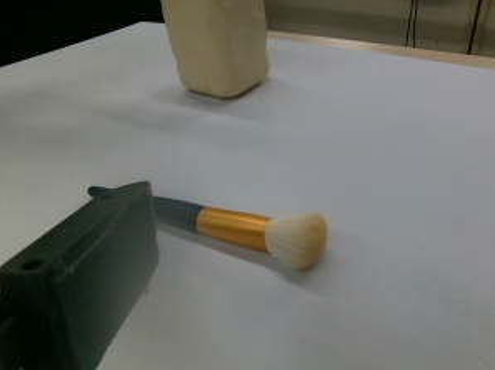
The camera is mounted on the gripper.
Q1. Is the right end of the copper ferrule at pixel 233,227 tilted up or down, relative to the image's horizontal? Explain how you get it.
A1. Ends: right 269,236; left 196,219
Result: Down

